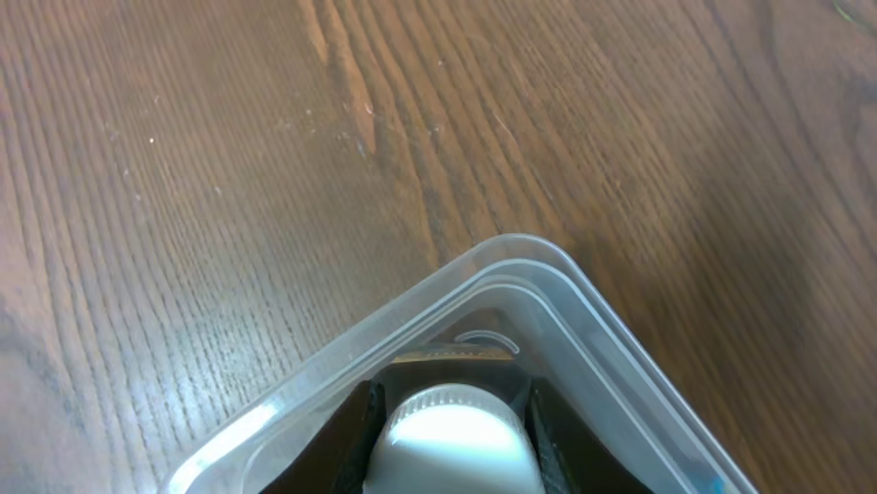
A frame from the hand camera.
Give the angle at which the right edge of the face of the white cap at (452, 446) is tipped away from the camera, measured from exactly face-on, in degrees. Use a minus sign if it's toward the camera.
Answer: -1
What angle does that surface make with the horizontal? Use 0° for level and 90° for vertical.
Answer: 9°
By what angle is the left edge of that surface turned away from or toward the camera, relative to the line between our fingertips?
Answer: 2° away from the camera
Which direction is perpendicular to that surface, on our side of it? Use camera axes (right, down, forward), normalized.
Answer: (-0.04, -0.05, -1.00)
